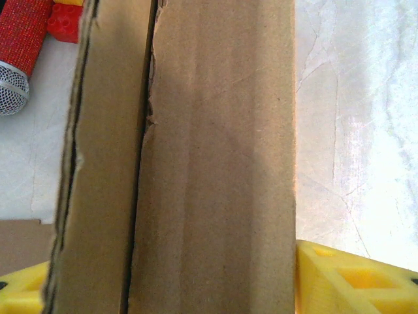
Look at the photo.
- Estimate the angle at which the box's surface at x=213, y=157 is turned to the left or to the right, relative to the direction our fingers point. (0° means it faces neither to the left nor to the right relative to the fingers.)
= 5 deg to the left
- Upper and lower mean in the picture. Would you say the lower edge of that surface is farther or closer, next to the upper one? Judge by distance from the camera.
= closer
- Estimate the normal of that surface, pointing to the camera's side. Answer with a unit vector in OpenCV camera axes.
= (-0.06, -0.14, -0.99)
